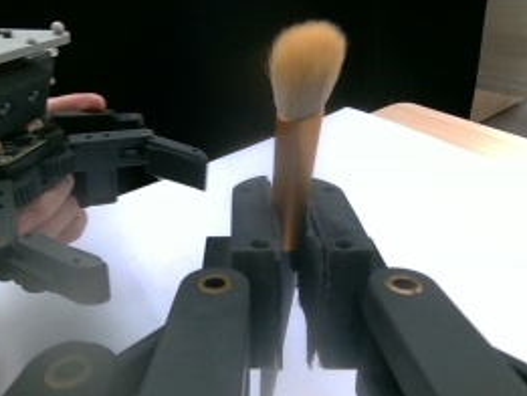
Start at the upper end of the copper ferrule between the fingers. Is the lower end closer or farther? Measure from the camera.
farther
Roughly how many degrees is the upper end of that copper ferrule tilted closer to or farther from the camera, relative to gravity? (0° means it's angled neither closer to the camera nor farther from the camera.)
closer by 2°
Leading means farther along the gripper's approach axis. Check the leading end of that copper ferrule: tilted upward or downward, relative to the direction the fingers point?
down
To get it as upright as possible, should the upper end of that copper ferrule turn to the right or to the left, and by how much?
turn it left by 12°
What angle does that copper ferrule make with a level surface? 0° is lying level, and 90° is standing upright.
78°
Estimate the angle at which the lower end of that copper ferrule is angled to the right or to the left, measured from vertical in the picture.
left by 5°
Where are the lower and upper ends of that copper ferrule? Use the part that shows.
(287, 249) and (300, 106)
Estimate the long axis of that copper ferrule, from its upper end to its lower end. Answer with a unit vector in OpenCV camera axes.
[-0.04, 0.83, 0.56]
